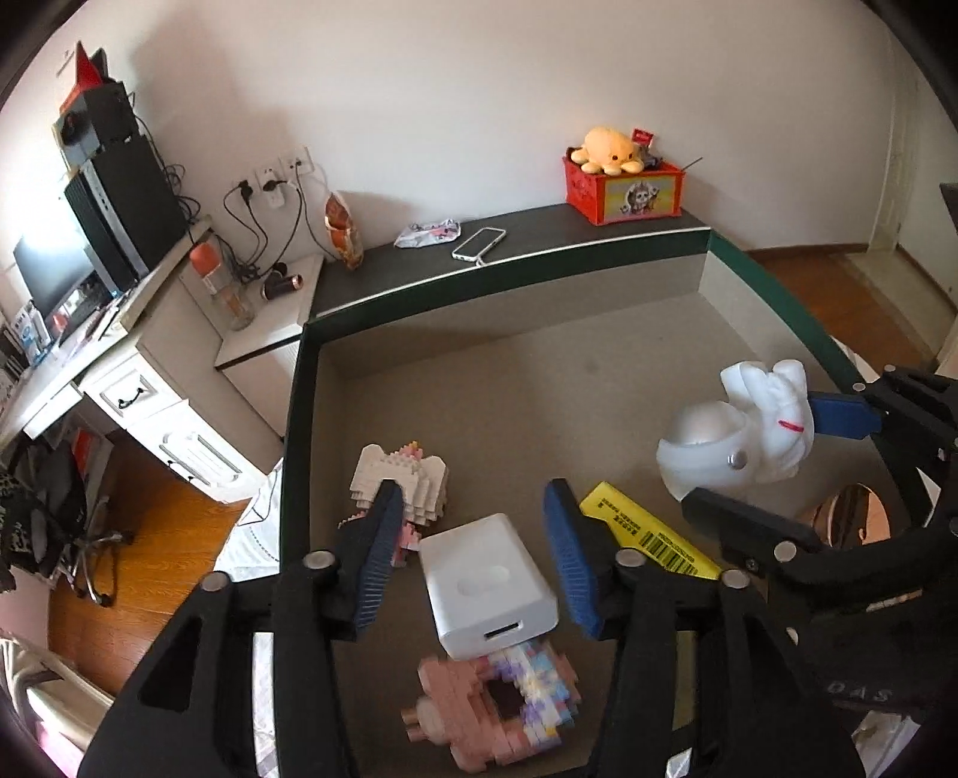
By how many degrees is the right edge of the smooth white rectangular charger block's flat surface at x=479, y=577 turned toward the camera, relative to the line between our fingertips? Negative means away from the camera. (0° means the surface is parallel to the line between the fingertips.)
15
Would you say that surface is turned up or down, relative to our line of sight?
Up.
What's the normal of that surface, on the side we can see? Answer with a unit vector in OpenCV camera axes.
(-0.24, -0.91, -0.35)
